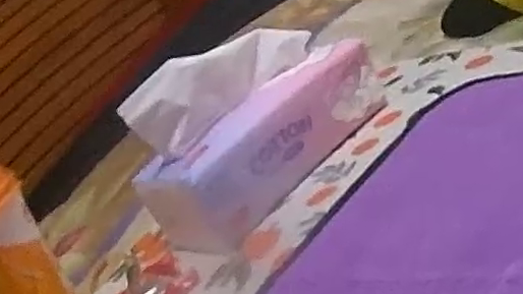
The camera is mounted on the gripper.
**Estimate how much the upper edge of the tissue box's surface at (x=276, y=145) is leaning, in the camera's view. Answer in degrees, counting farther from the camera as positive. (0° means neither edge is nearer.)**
-2

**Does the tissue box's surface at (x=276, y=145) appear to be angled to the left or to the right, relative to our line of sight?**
right

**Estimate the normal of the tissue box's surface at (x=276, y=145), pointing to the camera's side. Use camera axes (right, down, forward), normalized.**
[0.55, 0.02, -0.84]

